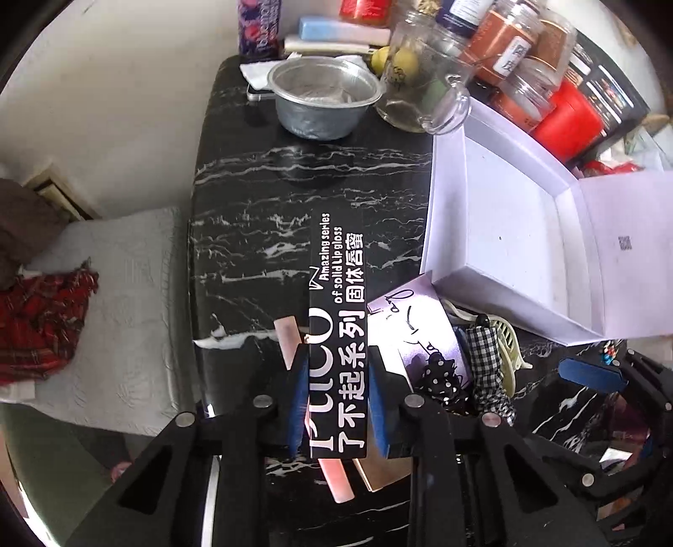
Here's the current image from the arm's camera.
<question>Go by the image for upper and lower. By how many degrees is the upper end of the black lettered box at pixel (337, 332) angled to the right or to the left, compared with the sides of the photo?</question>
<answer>0°</answer>
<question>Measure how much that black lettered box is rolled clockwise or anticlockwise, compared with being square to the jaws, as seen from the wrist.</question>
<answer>0°</answer>
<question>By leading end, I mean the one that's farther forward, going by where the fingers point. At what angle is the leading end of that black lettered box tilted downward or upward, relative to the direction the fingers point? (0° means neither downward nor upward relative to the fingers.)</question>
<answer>64° upward</answer>
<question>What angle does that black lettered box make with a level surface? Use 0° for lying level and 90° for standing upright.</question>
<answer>4°</answer>
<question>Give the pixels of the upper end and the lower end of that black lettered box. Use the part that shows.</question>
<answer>(336, 204) and (337, 458)</answer>
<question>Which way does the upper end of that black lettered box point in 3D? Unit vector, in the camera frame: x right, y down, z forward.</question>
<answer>x=0.00, y=-0.97, z=0.23</answer>
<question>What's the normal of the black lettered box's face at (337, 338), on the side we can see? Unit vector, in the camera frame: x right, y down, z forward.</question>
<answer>x=0.07, y=-0.23, z=-0.97</answer>
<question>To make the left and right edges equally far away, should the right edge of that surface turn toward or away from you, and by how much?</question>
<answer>Turn it 5° toward me</answer>
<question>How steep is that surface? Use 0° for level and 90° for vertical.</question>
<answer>6°</answer>
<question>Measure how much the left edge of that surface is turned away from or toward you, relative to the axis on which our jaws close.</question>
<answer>3° toward me</answer>
